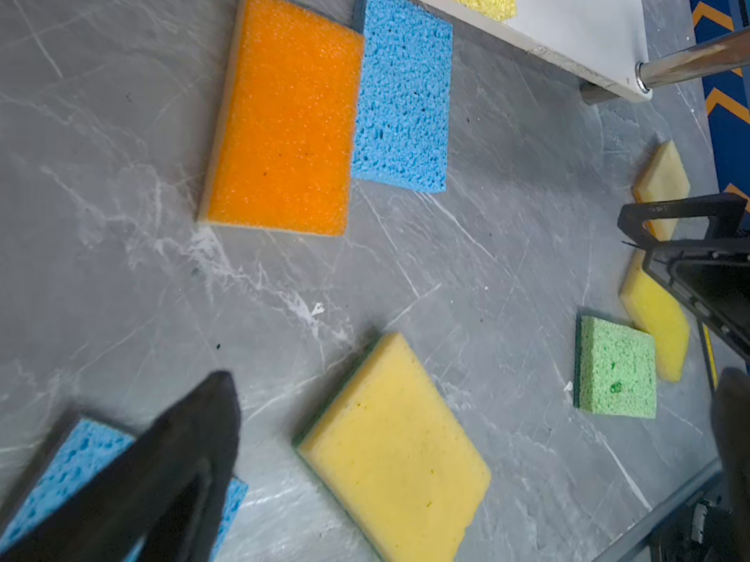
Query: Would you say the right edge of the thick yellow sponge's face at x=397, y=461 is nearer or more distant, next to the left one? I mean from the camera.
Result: More distant.
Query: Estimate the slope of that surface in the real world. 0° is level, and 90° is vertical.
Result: 0°.
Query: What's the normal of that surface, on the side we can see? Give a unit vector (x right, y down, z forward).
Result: [0.57, 0.02, -0.82]
